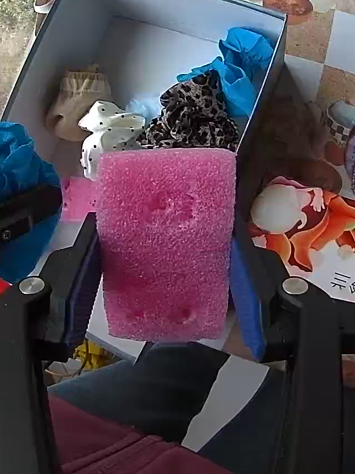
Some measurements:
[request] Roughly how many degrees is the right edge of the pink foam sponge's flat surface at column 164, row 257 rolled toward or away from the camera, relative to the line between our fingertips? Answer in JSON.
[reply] {"direction": "toward", "degrees": 2}
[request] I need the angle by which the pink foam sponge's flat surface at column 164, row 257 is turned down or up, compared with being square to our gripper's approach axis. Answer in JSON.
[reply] {"direction": "up", "degrees": 11}
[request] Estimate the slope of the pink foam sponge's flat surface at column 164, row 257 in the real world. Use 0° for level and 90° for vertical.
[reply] 20°
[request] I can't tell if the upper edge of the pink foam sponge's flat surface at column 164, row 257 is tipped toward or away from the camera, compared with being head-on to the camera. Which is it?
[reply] toward
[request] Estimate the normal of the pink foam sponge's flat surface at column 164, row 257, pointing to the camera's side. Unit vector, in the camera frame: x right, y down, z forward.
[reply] [0.01, 0.36, -0.93]
